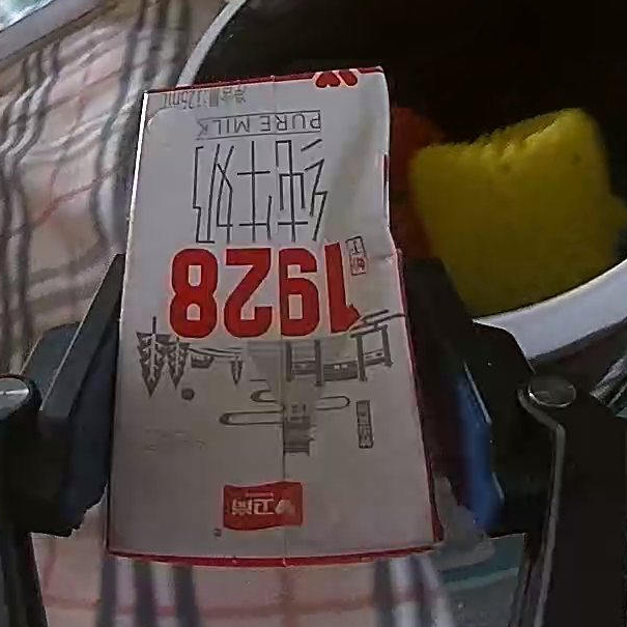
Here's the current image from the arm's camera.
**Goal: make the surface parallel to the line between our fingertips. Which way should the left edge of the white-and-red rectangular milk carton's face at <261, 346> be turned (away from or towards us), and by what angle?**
turn it towards us by 5 degrees

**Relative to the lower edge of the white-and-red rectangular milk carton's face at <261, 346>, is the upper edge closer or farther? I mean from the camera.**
farther

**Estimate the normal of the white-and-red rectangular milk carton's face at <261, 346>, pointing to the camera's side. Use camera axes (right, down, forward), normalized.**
[-0.03, -0.25, -0.97]

